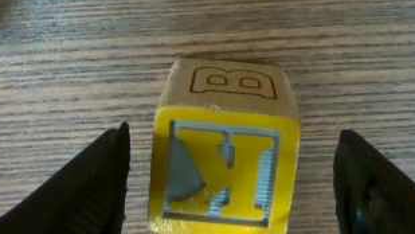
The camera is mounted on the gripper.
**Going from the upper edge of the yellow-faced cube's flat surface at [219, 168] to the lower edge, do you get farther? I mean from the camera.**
Yep.

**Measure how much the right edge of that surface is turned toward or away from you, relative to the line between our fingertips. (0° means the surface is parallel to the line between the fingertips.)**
Away by 1 degree.

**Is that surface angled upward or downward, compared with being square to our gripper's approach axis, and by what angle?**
Up by 19 degrees.

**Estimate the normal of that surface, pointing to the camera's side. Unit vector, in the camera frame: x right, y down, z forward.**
[-0.04, 0.38, -0.93]

